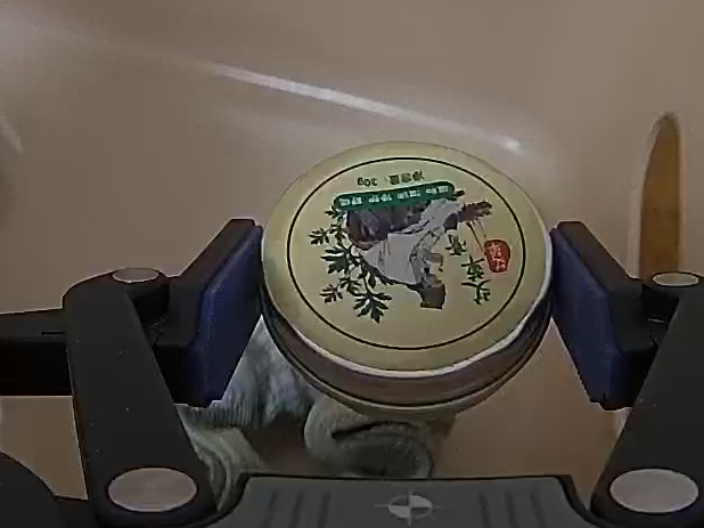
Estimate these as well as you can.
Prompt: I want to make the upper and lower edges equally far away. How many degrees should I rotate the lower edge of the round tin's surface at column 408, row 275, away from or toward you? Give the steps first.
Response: Normal (right, down, forward): [-0.05, -0.51, -0.86]
Result: Turn it 30° away from me

